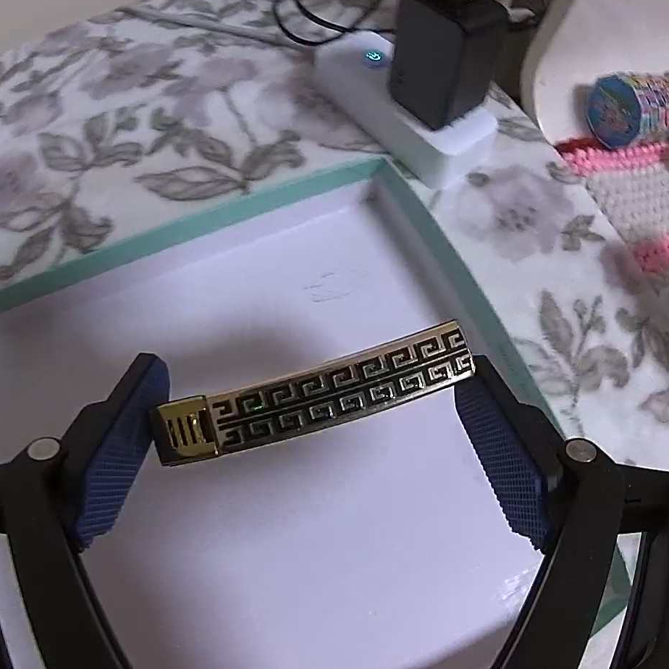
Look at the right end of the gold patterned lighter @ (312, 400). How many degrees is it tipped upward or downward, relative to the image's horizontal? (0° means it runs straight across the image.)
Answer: upward by 18 deg
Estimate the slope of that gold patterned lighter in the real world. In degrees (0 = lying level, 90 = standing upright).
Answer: 1 deg
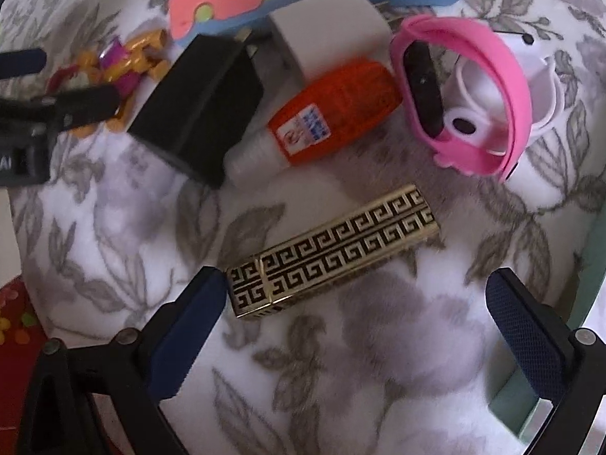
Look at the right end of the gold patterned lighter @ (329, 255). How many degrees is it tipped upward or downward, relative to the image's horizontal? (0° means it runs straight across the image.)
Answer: upward by 25 deg
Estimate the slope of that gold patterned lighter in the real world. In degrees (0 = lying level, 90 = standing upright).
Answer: 1 deg
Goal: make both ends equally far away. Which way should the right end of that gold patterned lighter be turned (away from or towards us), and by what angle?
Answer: turn it away from us by 6 deg
